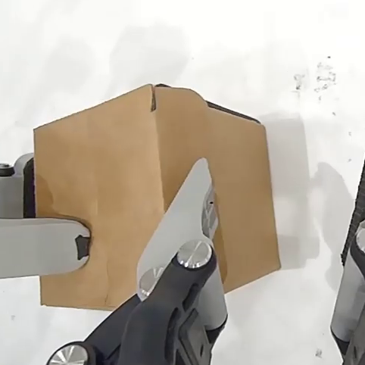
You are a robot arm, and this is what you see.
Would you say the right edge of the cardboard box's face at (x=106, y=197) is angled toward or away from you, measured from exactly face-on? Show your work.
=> Normal (right, down, forward): [-0.68, 0.06, -0.73]
Result: toward
